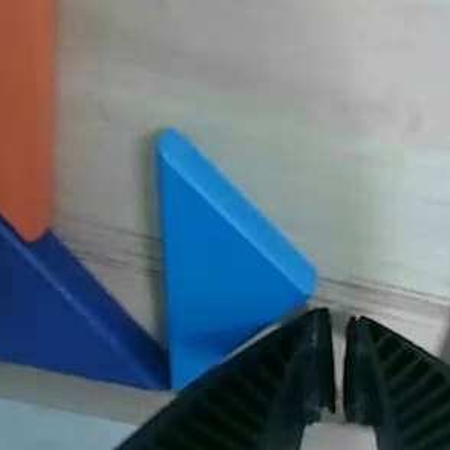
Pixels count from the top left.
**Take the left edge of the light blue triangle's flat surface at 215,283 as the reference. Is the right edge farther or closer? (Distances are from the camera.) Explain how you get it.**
Normal (right, down, forward): x=-0.22, y=0.47, z=-0.85
Result: Closer.

